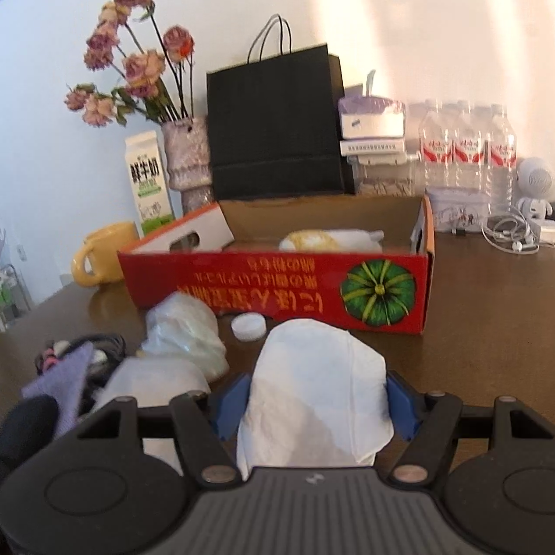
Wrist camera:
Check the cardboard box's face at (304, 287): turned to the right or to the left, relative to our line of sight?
left
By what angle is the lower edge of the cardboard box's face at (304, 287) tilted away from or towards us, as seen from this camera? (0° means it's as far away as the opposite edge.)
31° away
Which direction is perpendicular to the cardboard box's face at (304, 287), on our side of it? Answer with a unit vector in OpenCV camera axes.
(-0.38, 0.46, -0.80)
